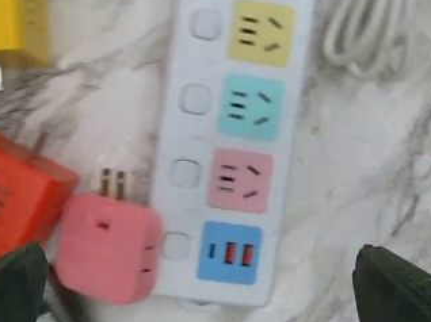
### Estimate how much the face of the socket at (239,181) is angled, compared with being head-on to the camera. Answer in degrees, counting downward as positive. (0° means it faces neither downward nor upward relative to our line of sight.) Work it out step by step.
Normal (right, down, forward): (0.06, 0.01, -1.00)
Result: 3

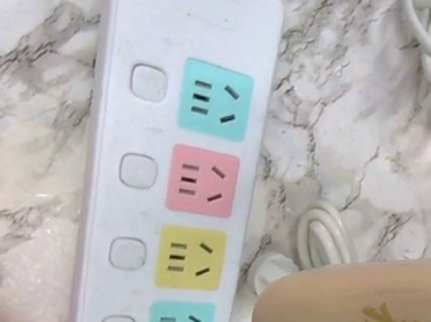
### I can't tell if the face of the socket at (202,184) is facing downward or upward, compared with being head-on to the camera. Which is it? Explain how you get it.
Normal (right, down, forward): (0.29, 0.11, -0.95)
Result: Downward

